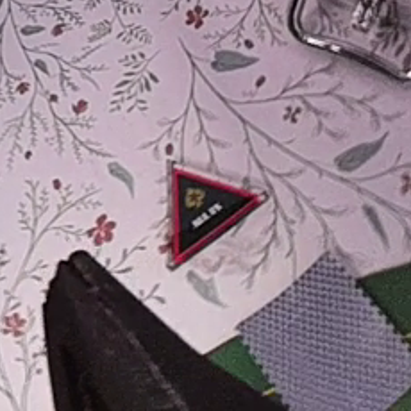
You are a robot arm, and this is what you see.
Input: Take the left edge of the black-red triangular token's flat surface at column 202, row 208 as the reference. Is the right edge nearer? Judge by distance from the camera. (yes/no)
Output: Yes.
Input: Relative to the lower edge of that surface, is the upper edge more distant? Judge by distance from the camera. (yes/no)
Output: Yes.
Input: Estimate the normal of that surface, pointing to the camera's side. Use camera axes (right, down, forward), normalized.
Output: x=-0.15, y=-0.41, z=-0.90
